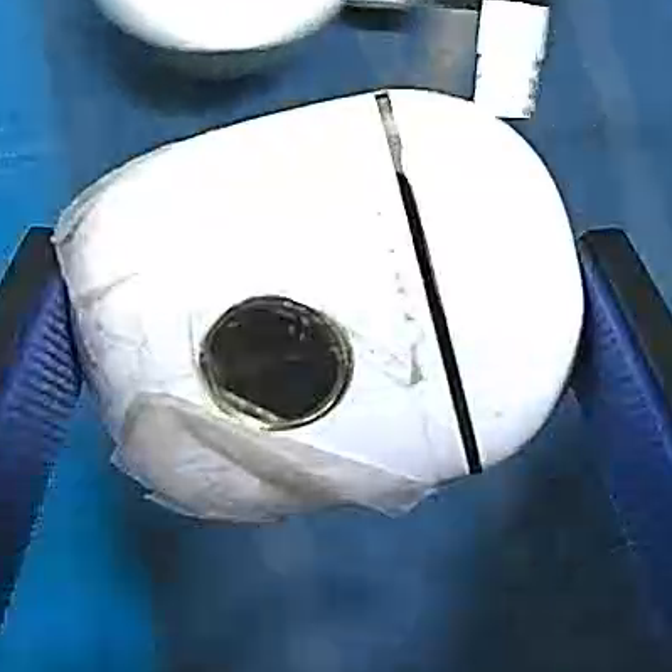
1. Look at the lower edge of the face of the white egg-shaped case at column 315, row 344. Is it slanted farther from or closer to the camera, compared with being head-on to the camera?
farther
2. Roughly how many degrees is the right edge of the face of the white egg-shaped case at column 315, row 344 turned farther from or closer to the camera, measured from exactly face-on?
0 degrees
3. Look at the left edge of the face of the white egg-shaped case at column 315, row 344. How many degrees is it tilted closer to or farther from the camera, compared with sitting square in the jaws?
farther by 1 degree
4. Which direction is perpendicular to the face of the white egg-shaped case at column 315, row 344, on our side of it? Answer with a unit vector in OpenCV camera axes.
(0.01, 0.29, -0.96)
